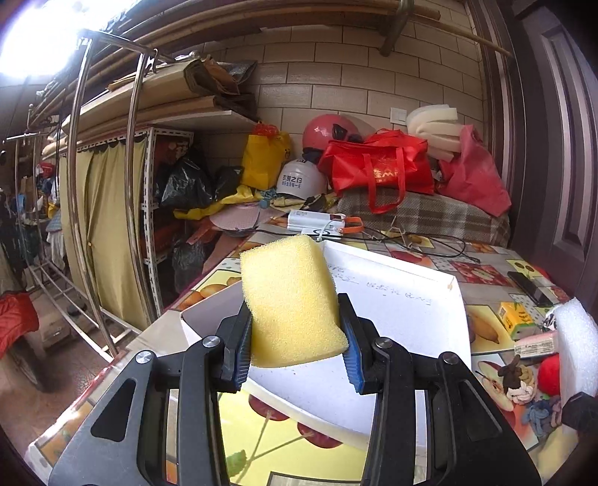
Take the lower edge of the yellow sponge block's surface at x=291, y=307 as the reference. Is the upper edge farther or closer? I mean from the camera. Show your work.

Normal (right, down, forward): [-0.14, -0.43, -0.89]
Result: Farther.

